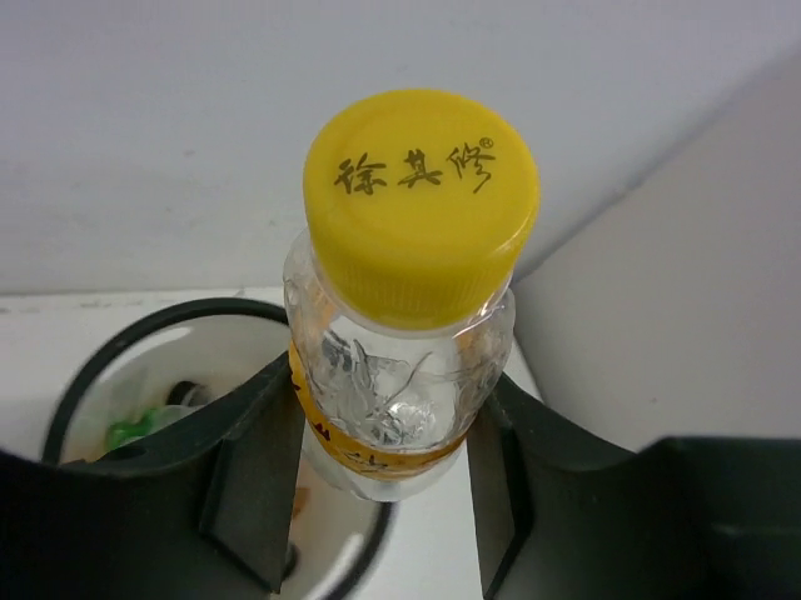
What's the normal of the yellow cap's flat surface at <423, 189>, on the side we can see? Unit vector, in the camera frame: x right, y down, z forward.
x=0.03, y=-0.45, z=-0.89
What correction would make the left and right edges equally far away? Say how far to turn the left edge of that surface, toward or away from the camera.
turn it away from the camera by 5 degrees
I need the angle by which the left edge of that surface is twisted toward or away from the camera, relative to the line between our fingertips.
toward by 3 degrees
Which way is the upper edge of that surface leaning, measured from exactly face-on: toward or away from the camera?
away
